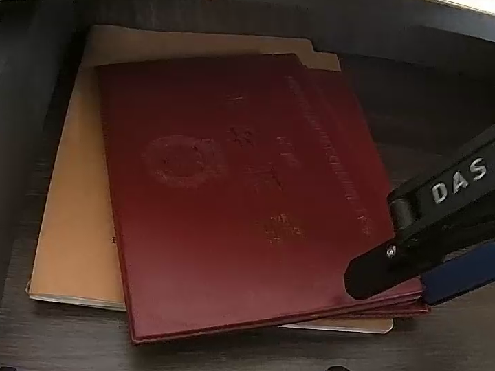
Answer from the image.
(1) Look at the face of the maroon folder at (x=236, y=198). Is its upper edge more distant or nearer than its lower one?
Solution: more distant
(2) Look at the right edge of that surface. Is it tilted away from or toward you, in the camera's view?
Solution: away from me
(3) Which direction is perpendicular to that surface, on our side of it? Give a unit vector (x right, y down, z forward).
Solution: (0.15, -0.69, -0.71)
